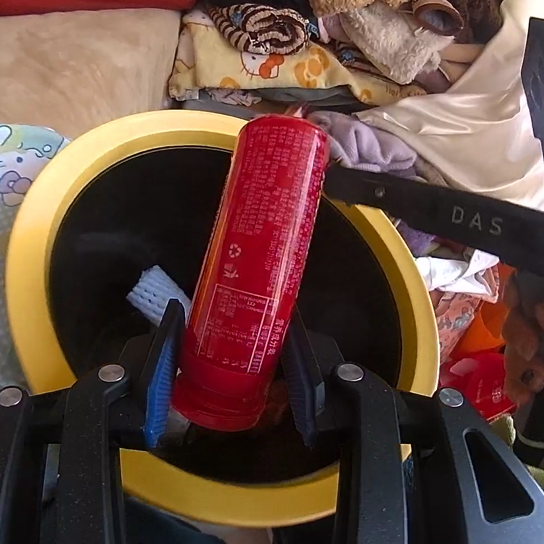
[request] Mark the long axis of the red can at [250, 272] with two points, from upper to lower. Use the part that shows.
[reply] [290, 116] and [205, 427]
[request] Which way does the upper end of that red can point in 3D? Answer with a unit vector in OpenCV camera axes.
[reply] (0.26, -0.97, 0.00)
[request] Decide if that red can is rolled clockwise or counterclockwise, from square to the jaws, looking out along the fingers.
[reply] Clockwise.
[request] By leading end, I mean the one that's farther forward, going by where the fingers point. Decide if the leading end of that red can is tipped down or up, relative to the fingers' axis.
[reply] Up.
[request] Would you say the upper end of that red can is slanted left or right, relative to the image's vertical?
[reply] Right.
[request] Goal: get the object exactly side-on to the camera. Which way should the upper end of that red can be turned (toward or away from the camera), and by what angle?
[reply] Turn it 1 degree away from the camera.
